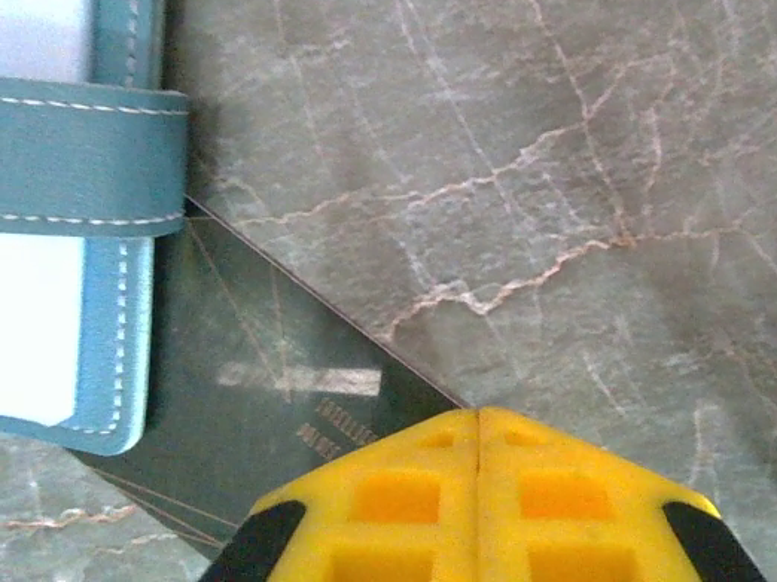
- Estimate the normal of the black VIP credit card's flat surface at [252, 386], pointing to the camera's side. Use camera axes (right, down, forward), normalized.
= (-0.26, 0.23, -0.94)
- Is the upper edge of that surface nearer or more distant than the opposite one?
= Nearer
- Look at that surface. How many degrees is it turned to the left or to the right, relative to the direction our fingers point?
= 6 deg left
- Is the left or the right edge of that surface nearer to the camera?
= Right
